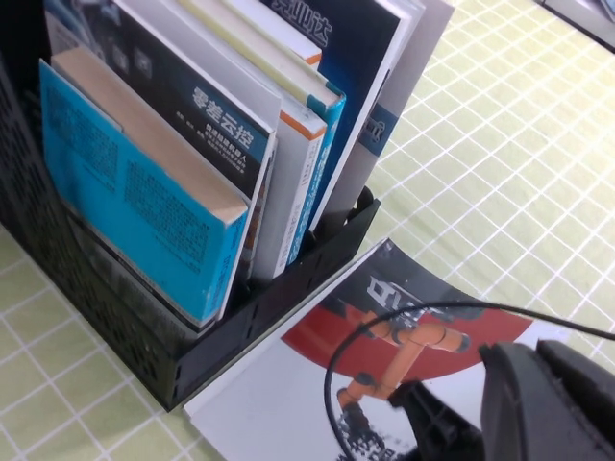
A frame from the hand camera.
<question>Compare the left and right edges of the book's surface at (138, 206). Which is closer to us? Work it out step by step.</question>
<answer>Normal (right, down, forward): [-0.63, 0.44, -0.64]
Result: right</answer>
